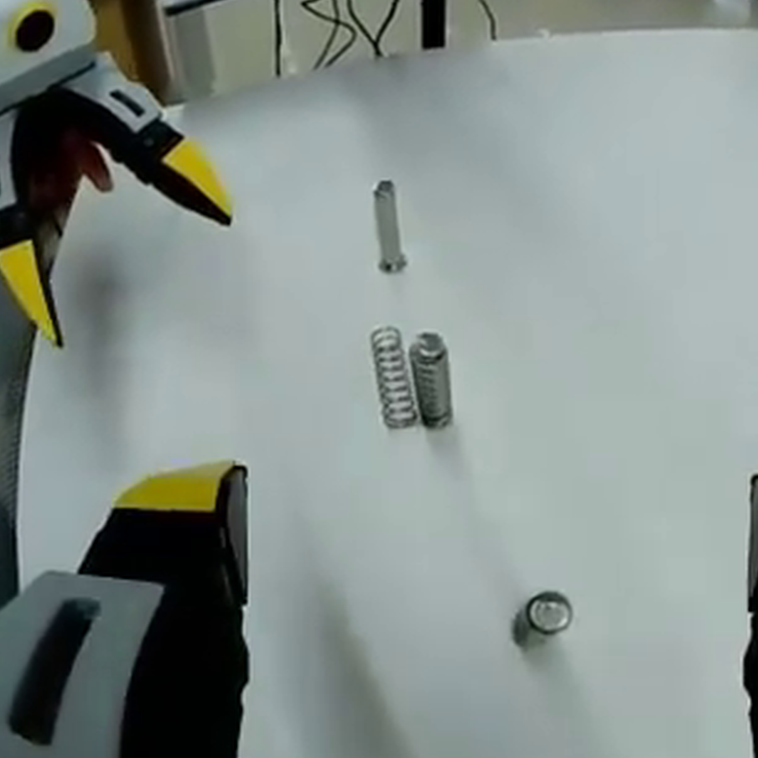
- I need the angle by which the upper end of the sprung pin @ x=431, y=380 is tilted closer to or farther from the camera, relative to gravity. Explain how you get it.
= Ends: upper x=425, y=332; lower x=439, y=427
Axis, lower to upper (right, down, forward): (-0.16, -0.58, -0.80)
Up: (-0.13, -0.55, -0.83)
Result: farther by 3°
